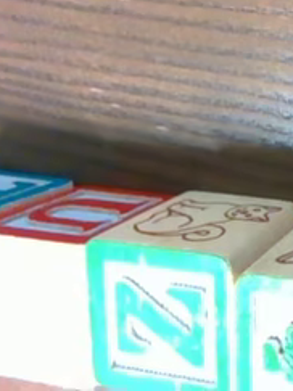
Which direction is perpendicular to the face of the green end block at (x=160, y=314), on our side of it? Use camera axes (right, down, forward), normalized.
(-0.63, 0.25, -0.74)
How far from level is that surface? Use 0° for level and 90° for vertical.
2°.
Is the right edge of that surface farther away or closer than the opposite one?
Closer.
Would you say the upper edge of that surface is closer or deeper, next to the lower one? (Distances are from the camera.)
Closer.
